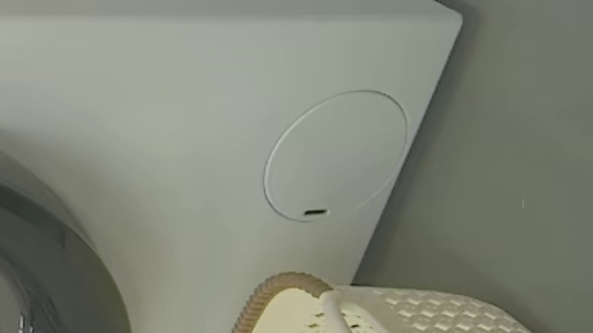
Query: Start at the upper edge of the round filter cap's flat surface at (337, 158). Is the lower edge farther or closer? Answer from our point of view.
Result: farther
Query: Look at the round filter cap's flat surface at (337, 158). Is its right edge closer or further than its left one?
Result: further
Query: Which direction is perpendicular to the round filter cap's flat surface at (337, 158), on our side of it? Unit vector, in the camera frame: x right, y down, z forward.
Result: x=0.50, y=0.60, z=-0.63
